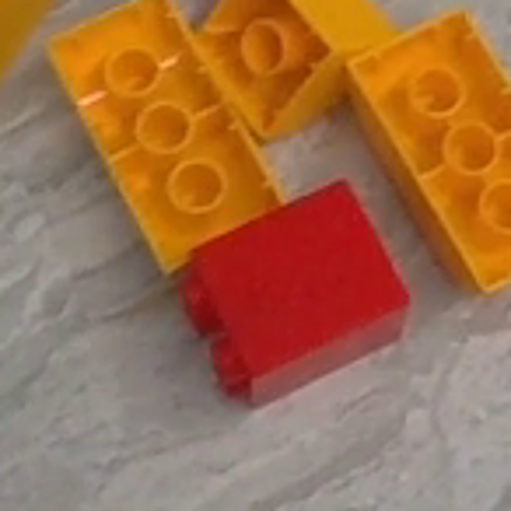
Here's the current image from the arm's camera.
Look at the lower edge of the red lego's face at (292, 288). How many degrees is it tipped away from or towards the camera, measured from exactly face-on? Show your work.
Normal (right, down, forward): [0.00, -0.28, -0.96]
Result: 15° towards

